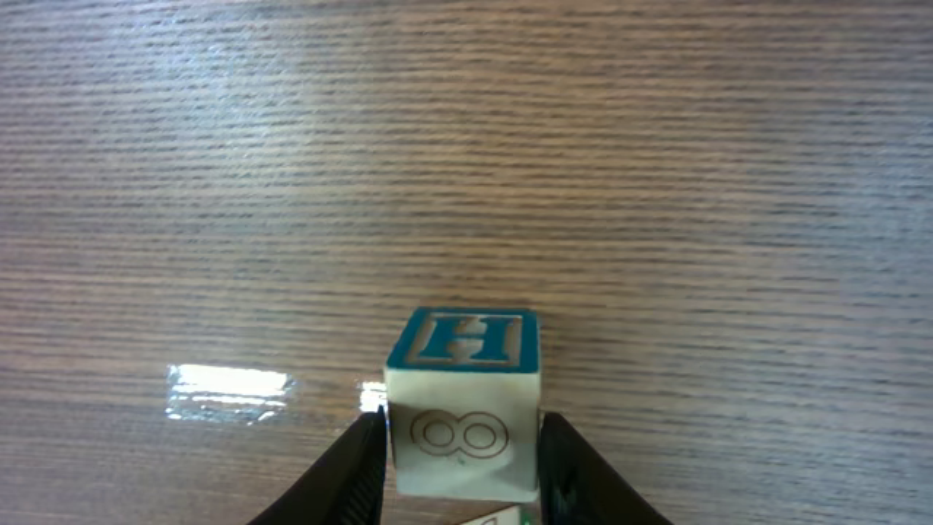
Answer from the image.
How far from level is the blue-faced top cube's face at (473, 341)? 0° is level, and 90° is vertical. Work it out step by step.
Normal (right, down, forward): [0.00, -0.95, -0.32]
Up: [-0.10, 0.30, -0.95]
Result: 89 degrees
